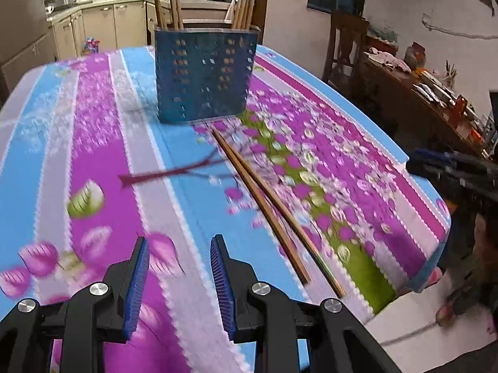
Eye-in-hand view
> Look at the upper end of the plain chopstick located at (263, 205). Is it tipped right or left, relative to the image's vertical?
left
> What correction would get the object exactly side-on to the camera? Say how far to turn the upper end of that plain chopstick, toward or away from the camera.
turn it toward the camera by 31 deg
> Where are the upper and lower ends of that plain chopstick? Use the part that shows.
(213, 129) and (308, 283)
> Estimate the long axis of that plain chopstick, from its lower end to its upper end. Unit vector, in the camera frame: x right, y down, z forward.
[-0.46, -0.71, 0.53]
